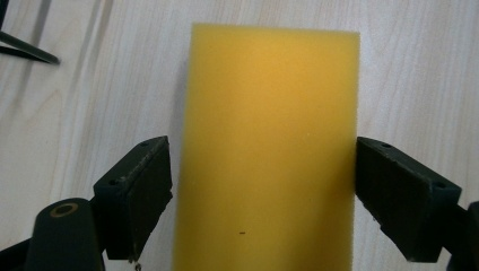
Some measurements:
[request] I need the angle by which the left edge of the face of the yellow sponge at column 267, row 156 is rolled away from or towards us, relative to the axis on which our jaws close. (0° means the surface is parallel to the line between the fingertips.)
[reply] 0°
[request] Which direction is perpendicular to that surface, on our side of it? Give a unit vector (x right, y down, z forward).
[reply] x=-0.01, y=-0.08, z=-1.00
